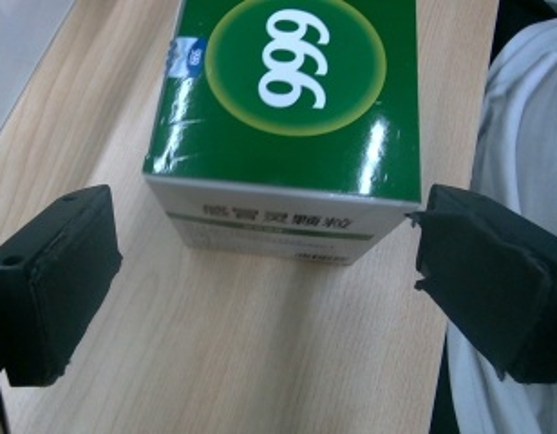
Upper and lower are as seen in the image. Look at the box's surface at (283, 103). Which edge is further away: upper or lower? the upper edge
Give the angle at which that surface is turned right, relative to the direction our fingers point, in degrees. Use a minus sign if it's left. -2
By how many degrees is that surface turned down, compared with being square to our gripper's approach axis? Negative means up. -34
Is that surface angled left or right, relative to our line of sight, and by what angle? 4° right
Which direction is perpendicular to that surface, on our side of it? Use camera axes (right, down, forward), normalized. (0.06, -0.29, -0.96)
